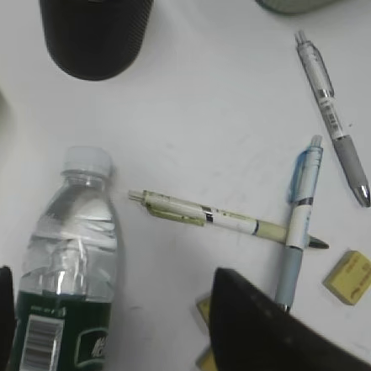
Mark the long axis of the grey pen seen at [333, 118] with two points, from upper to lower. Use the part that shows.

[300, 30] and [366, 207]

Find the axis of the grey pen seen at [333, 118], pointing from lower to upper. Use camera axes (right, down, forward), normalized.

x=-0.28, y=-0.95, z=0.12

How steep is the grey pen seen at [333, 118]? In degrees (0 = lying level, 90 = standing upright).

1°.

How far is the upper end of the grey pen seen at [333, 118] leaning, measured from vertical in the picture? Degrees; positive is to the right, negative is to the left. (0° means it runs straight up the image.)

-20

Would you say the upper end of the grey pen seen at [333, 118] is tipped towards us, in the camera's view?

No.

